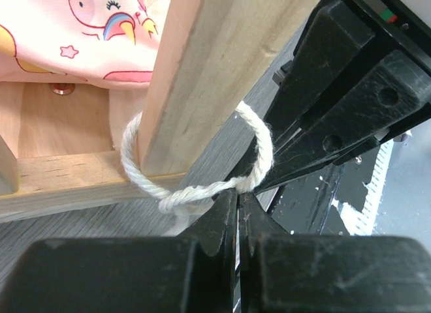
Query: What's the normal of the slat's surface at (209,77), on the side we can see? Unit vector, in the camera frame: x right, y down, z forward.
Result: x=0.24, y=0.92, z=-0.31
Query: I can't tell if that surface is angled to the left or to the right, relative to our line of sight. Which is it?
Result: to the right
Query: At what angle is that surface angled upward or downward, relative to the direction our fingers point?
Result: downward by 23°
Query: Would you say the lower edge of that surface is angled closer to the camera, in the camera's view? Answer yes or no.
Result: no
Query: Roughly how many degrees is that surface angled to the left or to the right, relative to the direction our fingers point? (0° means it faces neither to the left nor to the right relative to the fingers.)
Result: to the right by 17°
